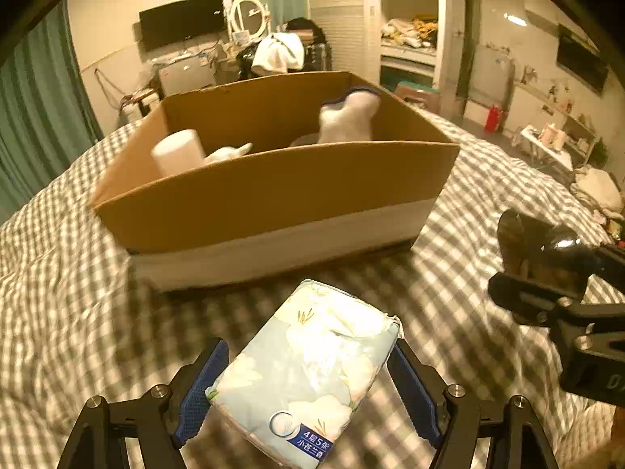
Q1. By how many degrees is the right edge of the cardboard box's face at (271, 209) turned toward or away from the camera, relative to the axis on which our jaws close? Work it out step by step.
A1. Normal (right, down, forward): (0.29, 0.69, -0.67)
Line between the fingertips: (1.00, 0.01, 0.03)
Result: Away from the camera by 16°

